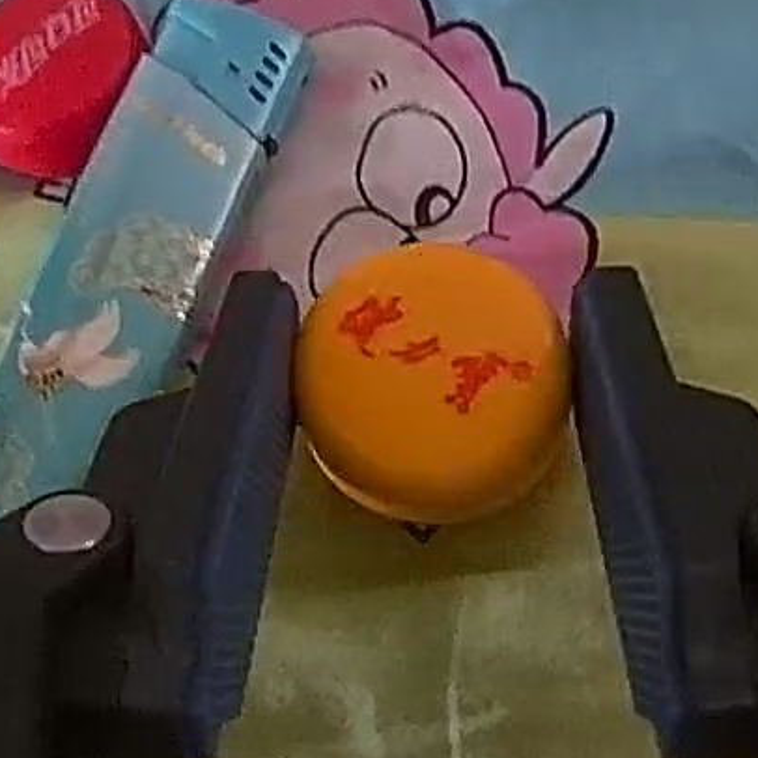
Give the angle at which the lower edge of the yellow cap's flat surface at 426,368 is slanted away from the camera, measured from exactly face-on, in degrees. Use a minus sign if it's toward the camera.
-20
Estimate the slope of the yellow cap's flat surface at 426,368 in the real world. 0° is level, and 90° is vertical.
7 degrees
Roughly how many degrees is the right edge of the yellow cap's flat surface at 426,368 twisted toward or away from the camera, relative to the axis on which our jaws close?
away by 1 degree
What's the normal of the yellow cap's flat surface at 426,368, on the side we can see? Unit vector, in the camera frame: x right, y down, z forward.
(-0.03, -0.34, -0.94)
